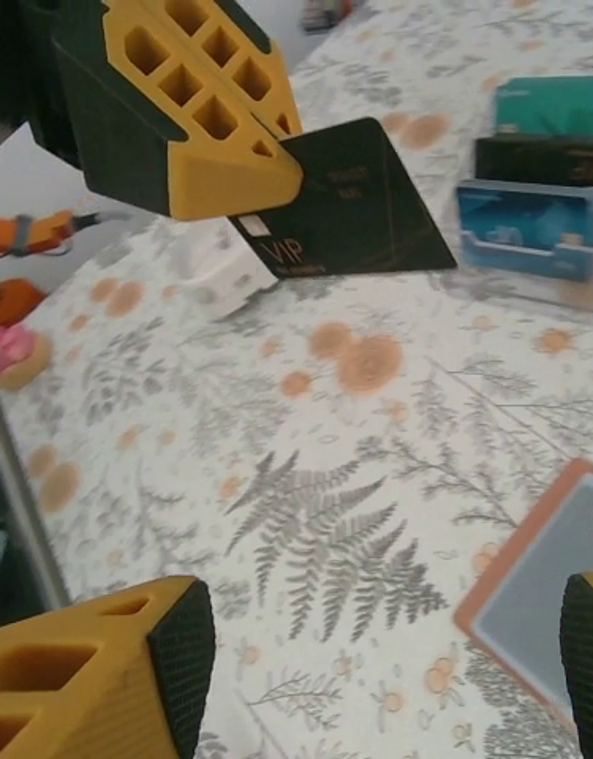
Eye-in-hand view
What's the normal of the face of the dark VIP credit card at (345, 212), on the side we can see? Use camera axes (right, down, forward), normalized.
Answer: [-0.47, 0.76, -0.44]
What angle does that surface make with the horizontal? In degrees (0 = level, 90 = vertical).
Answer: 80°
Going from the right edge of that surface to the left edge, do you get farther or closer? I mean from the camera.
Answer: farther
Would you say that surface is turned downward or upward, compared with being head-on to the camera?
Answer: down
